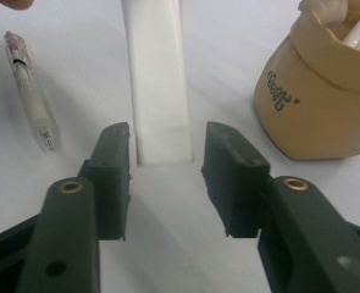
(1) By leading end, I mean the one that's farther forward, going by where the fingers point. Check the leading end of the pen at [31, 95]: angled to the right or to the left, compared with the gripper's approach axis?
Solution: To the left
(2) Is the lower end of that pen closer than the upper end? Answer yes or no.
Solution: Yes
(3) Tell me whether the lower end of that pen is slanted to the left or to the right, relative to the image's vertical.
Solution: To the right
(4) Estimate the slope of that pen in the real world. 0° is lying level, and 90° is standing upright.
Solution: 1 deg
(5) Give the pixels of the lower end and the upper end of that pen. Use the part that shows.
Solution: [51, 151] and [10, 31]
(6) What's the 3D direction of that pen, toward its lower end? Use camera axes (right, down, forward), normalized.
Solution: x=0.51, y=0.72, z=-0.47
